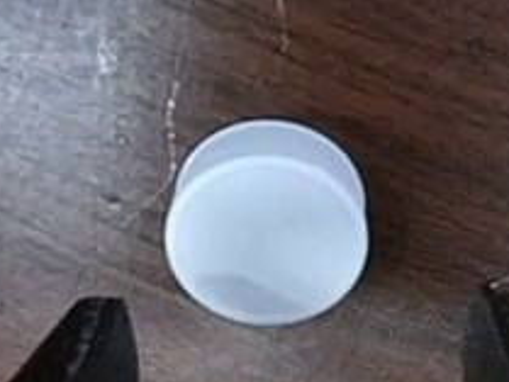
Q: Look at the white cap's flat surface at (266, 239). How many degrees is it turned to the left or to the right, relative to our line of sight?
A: left by 3 degrees
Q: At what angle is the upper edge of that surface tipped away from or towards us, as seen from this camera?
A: towards by 29 degrees
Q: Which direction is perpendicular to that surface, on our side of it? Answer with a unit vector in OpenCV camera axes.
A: [-0.06, 0.44, -0.90]
